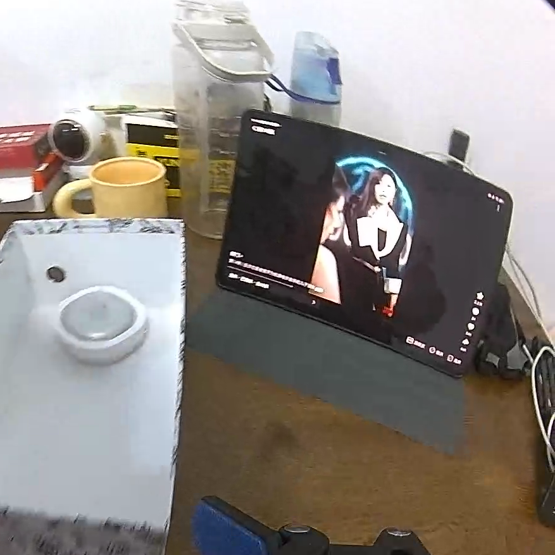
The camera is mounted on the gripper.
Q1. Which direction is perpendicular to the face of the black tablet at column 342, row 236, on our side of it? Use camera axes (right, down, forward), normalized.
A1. x=-0.17, y=0.14, z=-0.97

